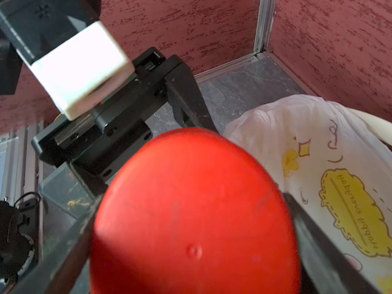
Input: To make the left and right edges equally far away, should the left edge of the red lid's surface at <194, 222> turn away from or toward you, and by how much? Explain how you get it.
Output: Normal (right, down, forward): (0.00, -0.10, -0.99)
Result: 0°
